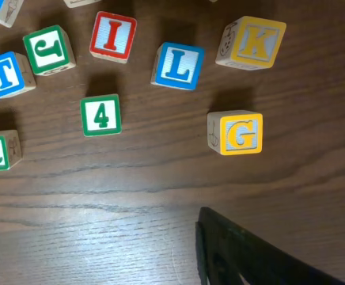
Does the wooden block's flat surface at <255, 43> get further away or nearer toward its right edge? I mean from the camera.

Further away

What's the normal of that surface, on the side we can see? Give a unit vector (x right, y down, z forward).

(0.17, 0.20, -0.96)

